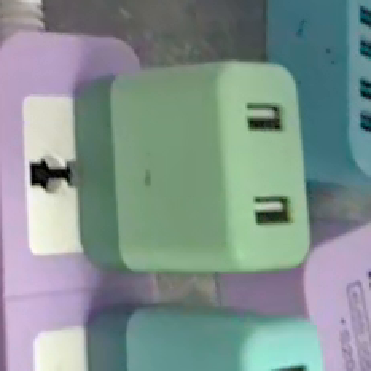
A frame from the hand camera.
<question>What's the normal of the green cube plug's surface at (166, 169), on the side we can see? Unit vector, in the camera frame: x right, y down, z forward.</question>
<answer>[-0.65, 0.07, -0.76]</answer>
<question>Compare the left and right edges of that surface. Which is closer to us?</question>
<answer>The right edge</answer>
